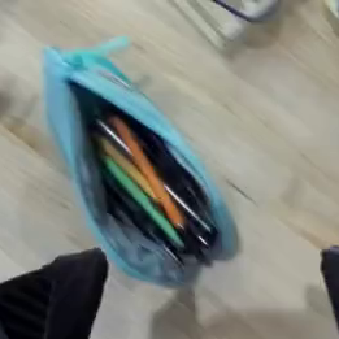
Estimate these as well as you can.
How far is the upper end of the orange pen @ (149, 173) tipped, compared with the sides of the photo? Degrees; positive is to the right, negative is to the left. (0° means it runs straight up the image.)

-31

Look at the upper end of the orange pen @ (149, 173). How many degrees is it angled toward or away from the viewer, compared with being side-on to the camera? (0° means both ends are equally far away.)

away by 18 degrees

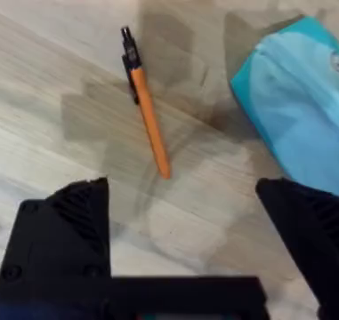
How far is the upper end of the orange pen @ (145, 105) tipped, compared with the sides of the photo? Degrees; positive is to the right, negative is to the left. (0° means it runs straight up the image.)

-16

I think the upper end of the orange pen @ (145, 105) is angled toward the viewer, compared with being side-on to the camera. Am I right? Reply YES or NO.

YES

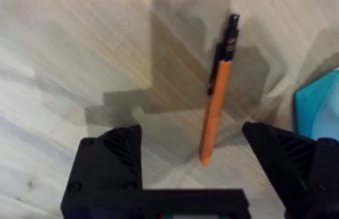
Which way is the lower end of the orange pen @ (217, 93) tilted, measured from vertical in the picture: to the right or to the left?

left

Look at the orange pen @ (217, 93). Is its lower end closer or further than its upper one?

further

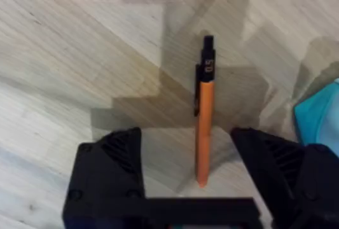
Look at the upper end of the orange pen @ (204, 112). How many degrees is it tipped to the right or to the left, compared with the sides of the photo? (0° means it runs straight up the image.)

right by 2 degrees

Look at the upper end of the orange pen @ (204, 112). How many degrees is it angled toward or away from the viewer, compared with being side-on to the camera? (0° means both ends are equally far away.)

toward by 33 degrees

